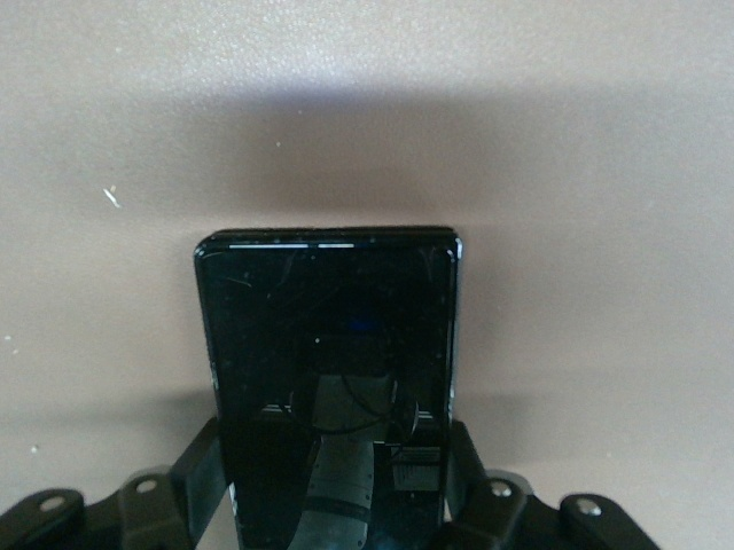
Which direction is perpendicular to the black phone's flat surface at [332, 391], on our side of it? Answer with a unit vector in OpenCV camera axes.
[-0.03, 0.30, -0.95]
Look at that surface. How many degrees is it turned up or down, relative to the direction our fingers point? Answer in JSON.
{"direction": "down", "degrees": 11}
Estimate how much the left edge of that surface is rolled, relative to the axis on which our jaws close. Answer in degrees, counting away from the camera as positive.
2
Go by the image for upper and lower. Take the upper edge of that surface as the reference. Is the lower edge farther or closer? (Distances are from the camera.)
farther
